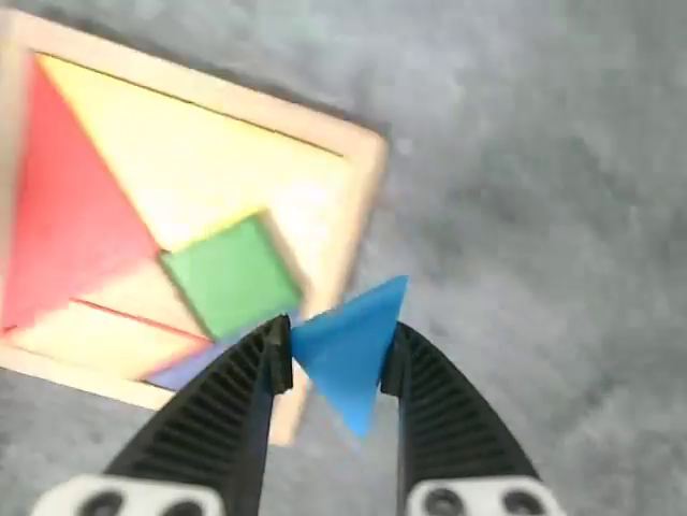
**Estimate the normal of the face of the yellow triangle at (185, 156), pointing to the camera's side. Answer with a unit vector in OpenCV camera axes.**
x=-0.03, y=0.25, z=-0.97

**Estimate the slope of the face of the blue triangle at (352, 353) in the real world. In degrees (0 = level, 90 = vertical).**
6°

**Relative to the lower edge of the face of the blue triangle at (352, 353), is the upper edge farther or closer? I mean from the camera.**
closer

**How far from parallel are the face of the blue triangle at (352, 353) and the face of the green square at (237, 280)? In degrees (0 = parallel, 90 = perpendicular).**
5°

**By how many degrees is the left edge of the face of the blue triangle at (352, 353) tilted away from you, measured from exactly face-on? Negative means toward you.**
2

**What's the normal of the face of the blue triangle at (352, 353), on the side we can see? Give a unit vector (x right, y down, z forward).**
x=-0.05, y=0.15, z=-0.99

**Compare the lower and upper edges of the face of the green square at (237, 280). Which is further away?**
lower

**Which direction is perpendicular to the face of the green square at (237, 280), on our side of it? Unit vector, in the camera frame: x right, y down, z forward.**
x=-0.02, y=0.23, z=-0.97

